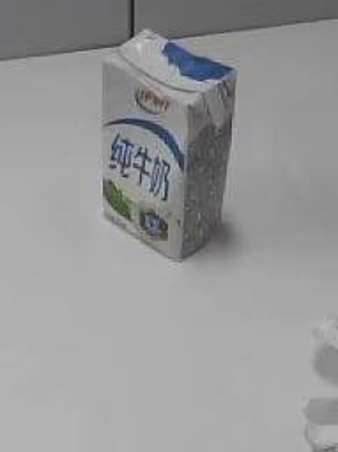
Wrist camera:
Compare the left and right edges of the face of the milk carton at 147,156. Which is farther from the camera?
left
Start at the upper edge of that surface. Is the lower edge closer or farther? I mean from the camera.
farther
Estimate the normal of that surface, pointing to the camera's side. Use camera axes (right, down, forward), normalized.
[-0.68, 0.43, -0.59]
